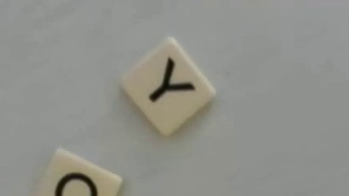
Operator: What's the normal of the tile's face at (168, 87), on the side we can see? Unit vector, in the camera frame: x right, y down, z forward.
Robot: (-0.13, -0.06, -0.99)
